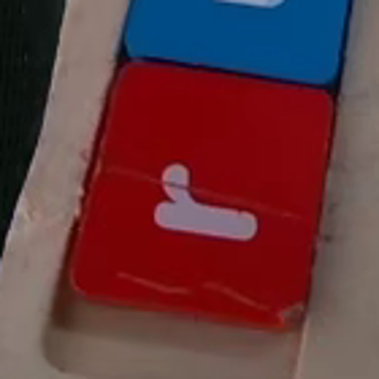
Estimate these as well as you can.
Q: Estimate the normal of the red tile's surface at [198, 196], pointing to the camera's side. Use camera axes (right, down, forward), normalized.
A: [-0.02, -0.22, -0.98]
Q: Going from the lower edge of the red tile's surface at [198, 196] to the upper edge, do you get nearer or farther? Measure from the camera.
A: Farther
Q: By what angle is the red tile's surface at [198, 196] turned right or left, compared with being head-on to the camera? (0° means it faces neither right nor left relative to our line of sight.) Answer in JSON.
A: {"direction": "left", "degrees": 1}
